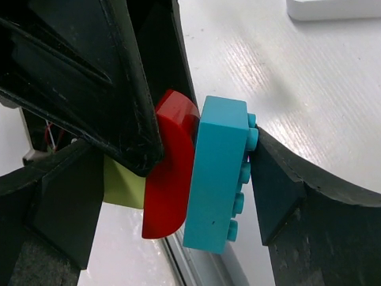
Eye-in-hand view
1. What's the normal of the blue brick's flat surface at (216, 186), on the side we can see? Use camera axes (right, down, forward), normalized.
(-0.14, 0.33, -0.93)
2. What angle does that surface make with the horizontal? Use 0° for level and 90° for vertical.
29°.
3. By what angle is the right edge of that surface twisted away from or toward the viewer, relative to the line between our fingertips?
8° toward.
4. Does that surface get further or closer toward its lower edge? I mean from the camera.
Further.
